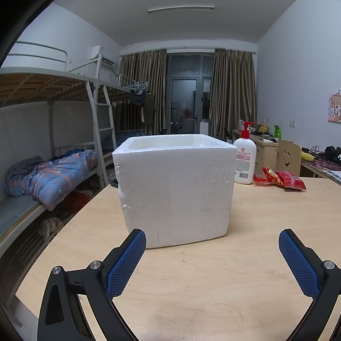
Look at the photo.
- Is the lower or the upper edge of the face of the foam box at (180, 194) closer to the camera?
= The upper edge
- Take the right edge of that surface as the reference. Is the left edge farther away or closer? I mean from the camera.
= Closer
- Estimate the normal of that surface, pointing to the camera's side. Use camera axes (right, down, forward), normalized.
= (0.10, 0.30, -0.95)
